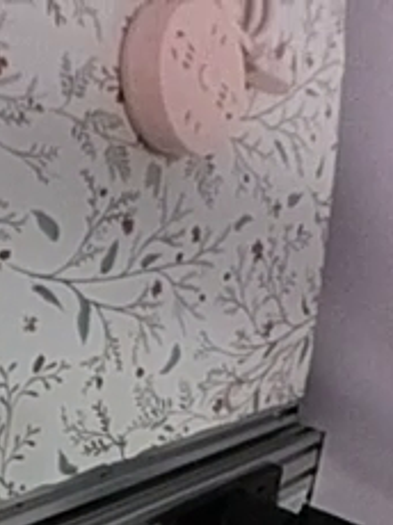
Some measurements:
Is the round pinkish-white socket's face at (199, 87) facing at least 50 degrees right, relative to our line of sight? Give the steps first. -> Normal (right, down, forward): [0.85, 0.15, -0.51]
Result: Yes
